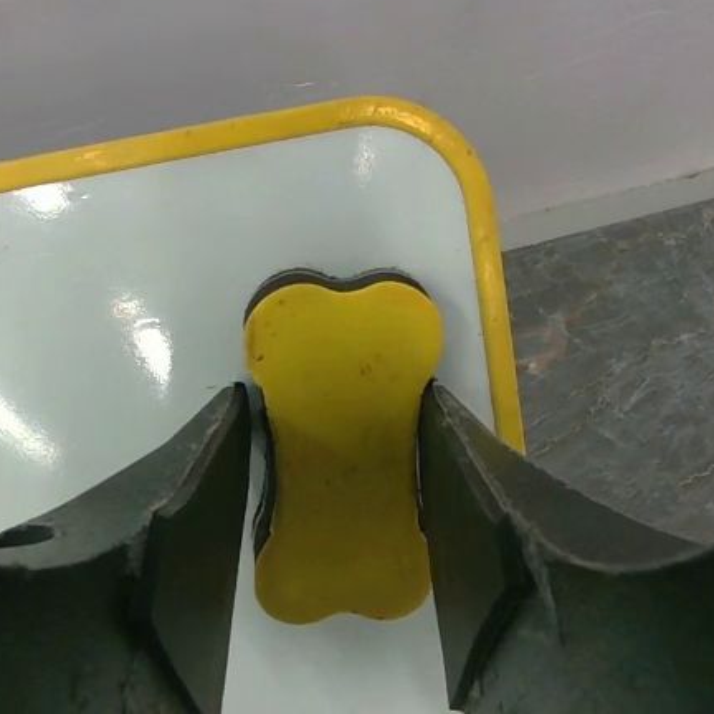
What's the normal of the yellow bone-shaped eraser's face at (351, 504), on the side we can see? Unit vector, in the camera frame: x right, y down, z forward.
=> [0.05, 0.24, -0.97]
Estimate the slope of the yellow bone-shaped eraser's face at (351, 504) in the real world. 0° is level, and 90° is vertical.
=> 39°
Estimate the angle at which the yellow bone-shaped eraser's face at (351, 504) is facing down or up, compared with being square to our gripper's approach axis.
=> 40° up
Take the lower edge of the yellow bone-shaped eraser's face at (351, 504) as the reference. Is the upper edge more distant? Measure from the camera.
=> No
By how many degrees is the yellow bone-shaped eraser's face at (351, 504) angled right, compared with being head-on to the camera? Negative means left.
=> 2
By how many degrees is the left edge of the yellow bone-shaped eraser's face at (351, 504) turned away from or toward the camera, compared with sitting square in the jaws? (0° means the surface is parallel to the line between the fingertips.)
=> 2° toward
